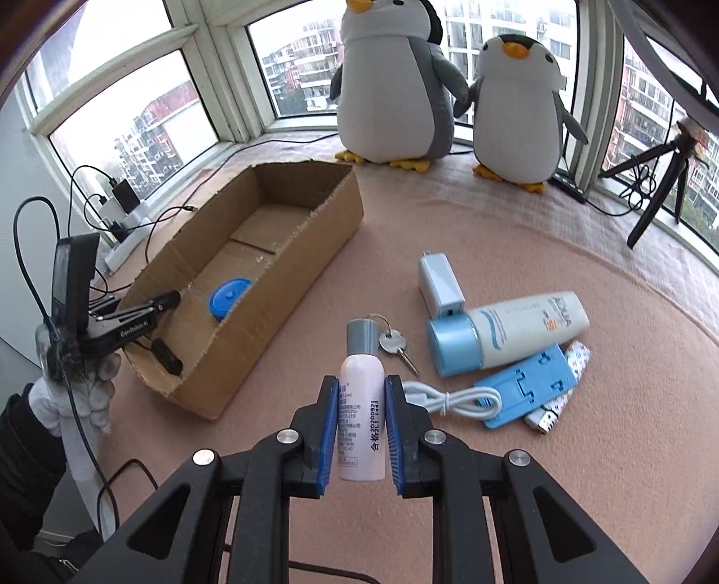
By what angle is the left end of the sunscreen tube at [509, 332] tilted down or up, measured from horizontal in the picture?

Down by 16 degrees

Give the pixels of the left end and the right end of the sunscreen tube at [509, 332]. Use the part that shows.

[430, 353] and [585, 308]

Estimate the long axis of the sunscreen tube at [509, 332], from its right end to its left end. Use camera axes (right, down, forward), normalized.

x=-0.98, y=0.21, z=-0.01

